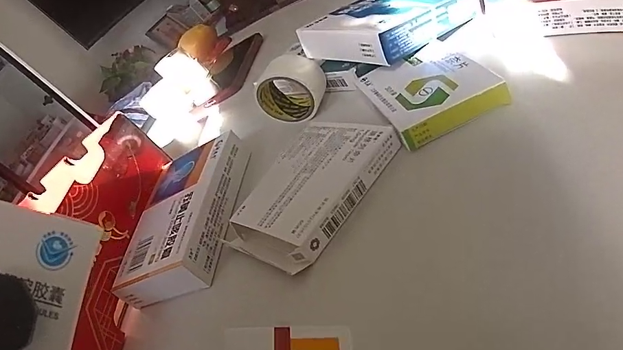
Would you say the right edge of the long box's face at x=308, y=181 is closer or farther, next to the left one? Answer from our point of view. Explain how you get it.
Normal (right, down, forward): x=-0.49, y=-0.68, z=-0.54
Result: closer
